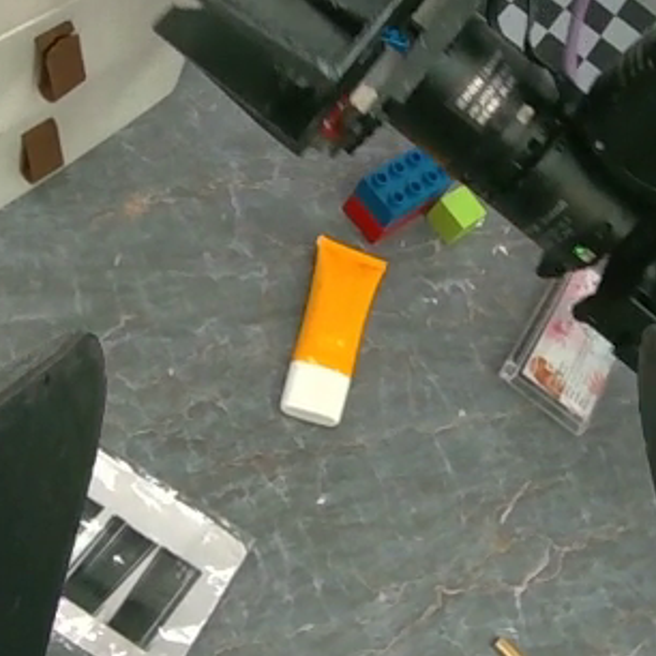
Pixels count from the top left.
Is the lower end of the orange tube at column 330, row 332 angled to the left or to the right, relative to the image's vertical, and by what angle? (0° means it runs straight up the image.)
14 degrees left.

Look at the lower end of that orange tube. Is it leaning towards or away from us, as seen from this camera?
Towards.

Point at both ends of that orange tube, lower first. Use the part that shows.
column 307, row 421 and column 352, row 245

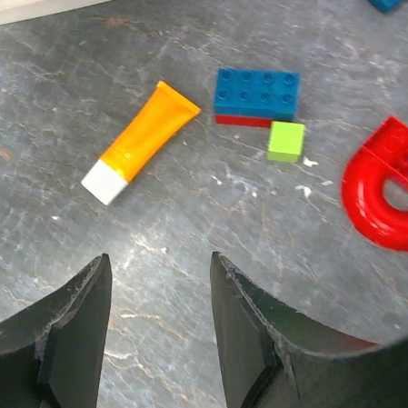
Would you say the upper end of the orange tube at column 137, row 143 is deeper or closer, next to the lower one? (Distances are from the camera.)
Deeper.

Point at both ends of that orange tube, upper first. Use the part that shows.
column 182, row 91 and column 94, row 194

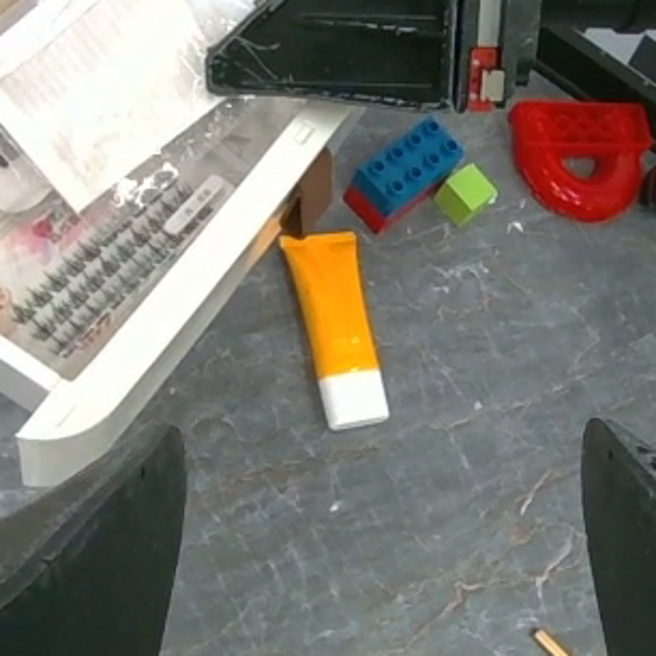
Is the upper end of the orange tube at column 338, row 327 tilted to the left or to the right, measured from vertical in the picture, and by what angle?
13 degrees left.

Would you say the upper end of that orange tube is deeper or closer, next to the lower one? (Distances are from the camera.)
Deeper.

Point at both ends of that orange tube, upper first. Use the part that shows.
column 316, row 230 and column 360, row 425

